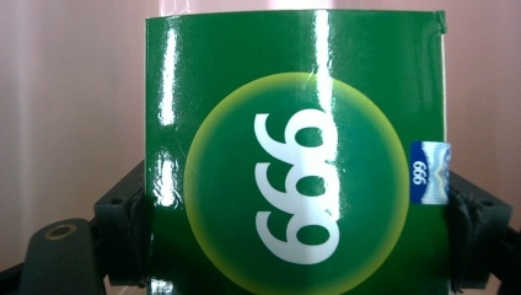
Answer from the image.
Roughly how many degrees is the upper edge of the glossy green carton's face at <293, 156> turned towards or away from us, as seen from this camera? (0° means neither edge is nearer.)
Towards us by 4°.
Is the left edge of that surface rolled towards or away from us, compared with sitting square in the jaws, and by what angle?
Away from us by 1°.
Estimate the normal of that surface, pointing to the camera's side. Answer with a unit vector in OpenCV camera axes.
[-0.02, 0.03, -1.00]
